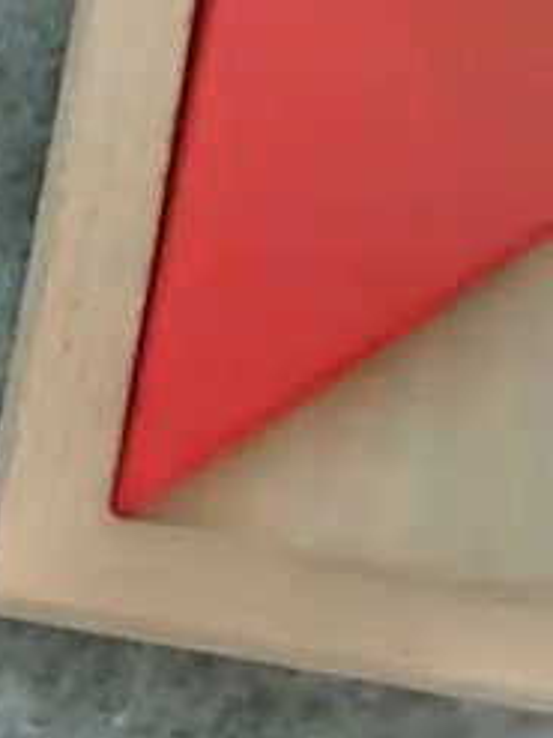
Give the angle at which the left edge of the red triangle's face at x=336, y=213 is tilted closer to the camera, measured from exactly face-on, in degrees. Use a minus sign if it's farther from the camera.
23
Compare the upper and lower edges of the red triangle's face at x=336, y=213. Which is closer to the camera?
Lower.
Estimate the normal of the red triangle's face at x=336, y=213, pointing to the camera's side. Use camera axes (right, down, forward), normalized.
[0.34, -0.28, -0.90]
